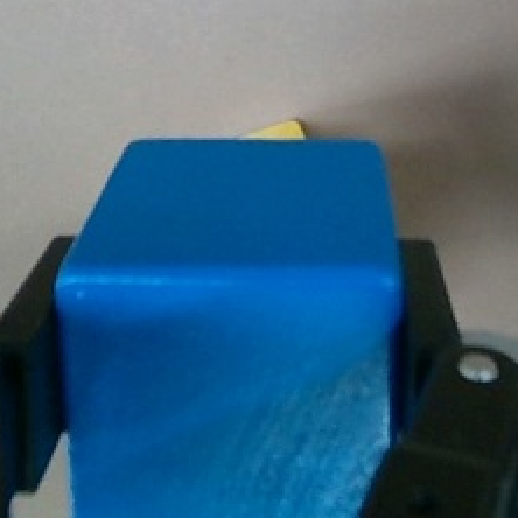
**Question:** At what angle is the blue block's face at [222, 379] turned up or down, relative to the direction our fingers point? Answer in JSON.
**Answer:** {"direction": "down", "degrees": 1}

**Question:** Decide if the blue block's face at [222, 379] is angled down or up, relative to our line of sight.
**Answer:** down

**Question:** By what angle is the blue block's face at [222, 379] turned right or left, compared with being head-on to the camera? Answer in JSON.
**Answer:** {"direction": "left", "degrees": 5}

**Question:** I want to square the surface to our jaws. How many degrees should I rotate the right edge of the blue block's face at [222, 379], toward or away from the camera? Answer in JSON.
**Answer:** {"turn": "none", "degrees": 0}

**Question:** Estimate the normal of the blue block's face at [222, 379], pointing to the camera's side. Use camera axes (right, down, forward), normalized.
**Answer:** x=-0.05, y=0.44, z=-0.90

